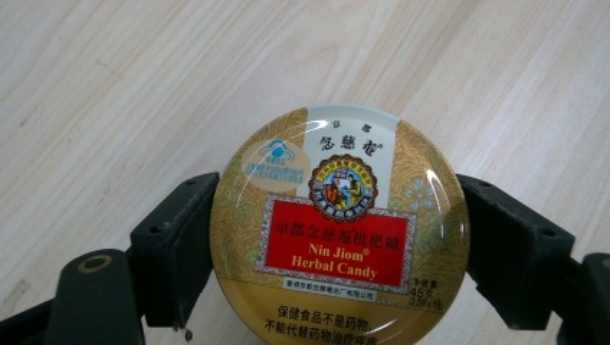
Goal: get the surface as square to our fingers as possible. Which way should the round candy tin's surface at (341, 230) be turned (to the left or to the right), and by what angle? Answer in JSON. {"turn": "right", "degrees": 3}
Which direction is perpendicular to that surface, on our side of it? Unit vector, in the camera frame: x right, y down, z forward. [-0.05, -0.07, -1.00]
